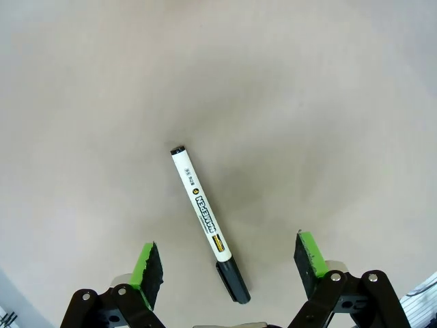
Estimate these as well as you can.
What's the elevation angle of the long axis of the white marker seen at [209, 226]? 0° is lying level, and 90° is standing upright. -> 3°
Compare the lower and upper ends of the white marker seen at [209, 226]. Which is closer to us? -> the upper end
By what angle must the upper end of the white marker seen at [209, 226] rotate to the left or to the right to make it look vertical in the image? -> turn it 23° to the right
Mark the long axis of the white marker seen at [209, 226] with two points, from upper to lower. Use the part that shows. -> [177, 147] and [244, 304]
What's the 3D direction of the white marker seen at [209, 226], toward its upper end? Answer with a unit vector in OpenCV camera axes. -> (-0.34, -0.92, -0.19)
